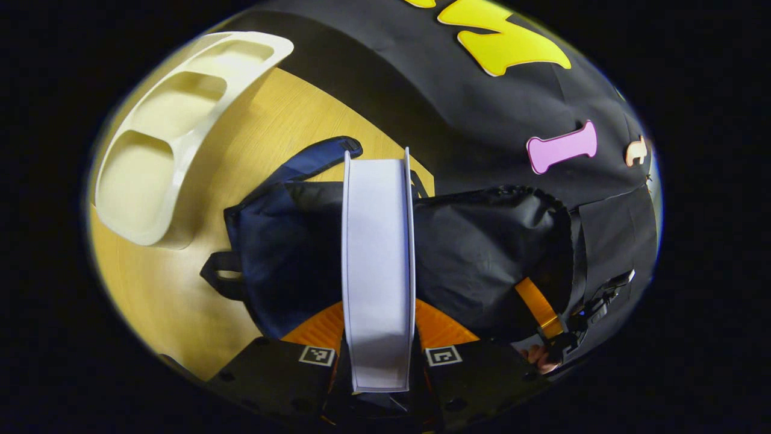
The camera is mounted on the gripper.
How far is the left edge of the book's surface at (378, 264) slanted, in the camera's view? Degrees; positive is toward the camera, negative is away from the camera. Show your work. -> Normal (right, down, forward): (0.00, -0.20, -0.98)
Result: -2
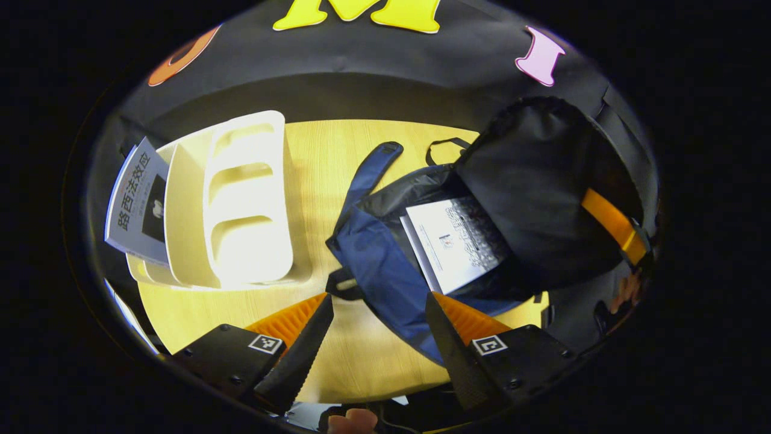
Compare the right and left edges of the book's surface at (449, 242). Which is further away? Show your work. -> Normal (right, down, forward): (0.20, -0.35, -0.91)
Result: the right edge
